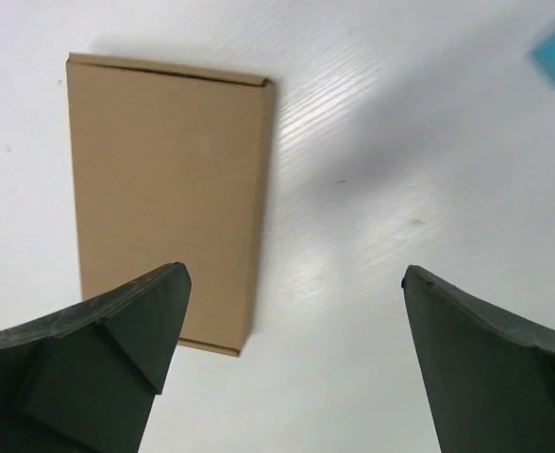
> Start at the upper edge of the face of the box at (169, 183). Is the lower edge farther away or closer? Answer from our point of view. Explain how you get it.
Normal (right, down, forward): (-0.21, 0.33, -0.92)
Result: Farther away
